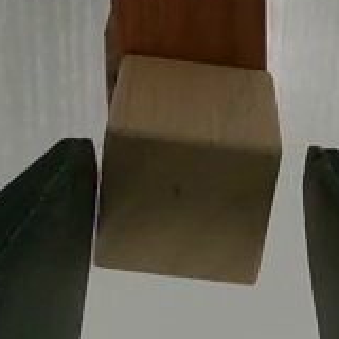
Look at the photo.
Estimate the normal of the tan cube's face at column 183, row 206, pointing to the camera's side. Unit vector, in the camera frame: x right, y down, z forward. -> x=-0.08, y=0.50, z=-0.86
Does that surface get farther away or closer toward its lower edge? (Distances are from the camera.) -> Farther away.
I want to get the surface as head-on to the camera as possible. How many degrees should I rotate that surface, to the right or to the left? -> Turn it right by 5 degrees.
